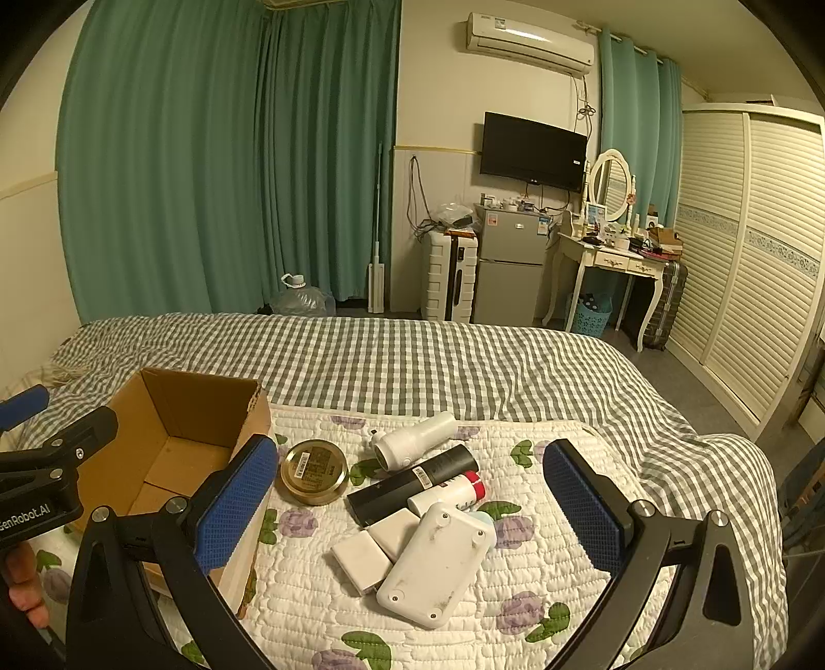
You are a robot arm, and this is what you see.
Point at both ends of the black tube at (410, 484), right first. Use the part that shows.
(470, 450) and (349, 513)
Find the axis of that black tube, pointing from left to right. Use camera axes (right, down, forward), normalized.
[0.85, -0.30, 0.44]
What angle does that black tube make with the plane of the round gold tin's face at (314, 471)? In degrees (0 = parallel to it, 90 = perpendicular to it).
0°
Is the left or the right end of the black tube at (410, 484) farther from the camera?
the right end
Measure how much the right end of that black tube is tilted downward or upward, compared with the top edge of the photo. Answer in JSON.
{"direction": "up", "degrees": 27}
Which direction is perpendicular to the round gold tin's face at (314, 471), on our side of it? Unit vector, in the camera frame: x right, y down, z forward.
[0.03, -0.80, -0.60]
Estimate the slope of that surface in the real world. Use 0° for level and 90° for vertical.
5°
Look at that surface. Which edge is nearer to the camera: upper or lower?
the lower edge
